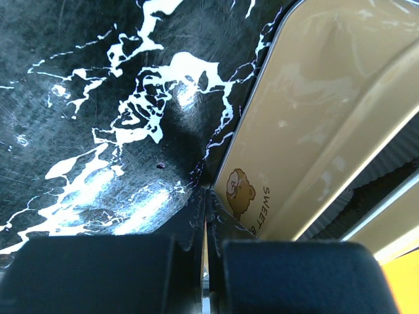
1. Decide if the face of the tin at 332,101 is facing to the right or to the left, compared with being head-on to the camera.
Left.
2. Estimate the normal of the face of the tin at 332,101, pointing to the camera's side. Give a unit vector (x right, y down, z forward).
(-0.84, 0.00, -0.55)
